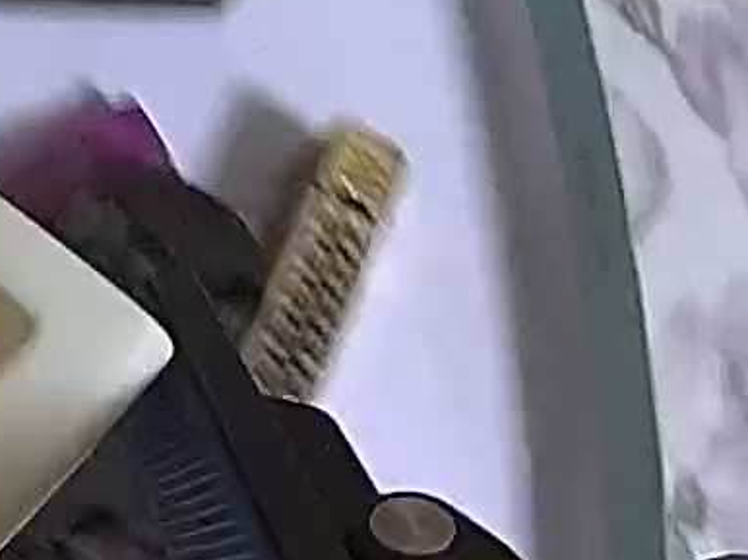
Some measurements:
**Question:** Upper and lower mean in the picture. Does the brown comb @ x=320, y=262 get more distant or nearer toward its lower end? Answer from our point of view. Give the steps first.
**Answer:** Ends: lower x=267, y=394; upper x=368, y=128
Axis, upper to lower (right, down, forward): x=-0.30, y=0.86, z=-0.42
Result: nearer

